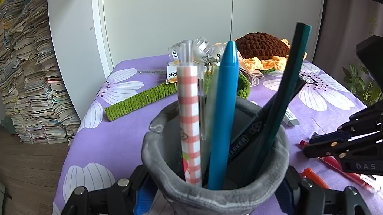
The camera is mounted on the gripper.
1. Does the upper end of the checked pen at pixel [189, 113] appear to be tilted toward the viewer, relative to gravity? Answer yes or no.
No.
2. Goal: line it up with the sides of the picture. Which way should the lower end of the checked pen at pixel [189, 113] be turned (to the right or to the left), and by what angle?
Turn it 2° to the left.
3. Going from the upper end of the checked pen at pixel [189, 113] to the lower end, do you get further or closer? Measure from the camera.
Further.
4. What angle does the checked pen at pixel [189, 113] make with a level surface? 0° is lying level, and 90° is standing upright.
67°.
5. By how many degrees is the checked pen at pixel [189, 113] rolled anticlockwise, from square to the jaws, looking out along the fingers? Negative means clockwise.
0
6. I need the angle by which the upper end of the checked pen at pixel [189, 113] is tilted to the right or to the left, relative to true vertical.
3° to the right.
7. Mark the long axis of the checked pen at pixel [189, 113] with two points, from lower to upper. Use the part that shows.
[193, 187] and [188, 40]
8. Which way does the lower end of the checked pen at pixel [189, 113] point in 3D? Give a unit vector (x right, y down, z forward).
x=0.02, y=0.97, z=0.25
